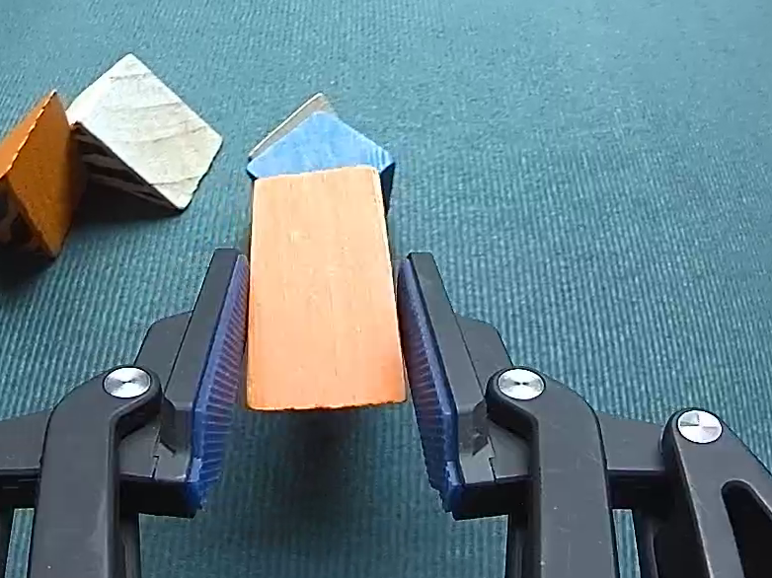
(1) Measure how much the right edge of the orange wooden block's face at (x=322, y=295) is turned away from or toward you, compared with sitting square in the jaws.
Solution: 6° toward
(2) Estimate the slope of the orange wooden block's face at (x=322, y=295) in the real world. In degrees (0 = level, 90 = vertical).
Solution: 10°
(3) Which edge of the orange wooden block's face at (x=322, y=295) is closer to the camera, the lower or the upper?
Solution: Lower
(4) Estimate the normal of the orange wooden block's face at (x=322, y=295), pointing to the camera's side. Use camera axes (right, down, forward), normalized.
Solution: x=0.00, y=-0.54, z=-0.84
